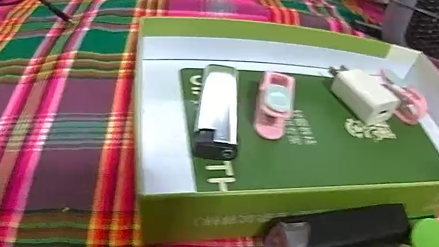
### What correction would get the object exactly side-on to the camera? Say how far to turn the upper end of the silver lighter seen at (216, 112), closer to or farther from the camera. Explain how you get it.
Ends: upper (221, 65); lower (212, 159)
Axis, lower to upper (right, down, forward): [0.06, -0.66, 0.75]
Result: Turn it 51° closer to the camera

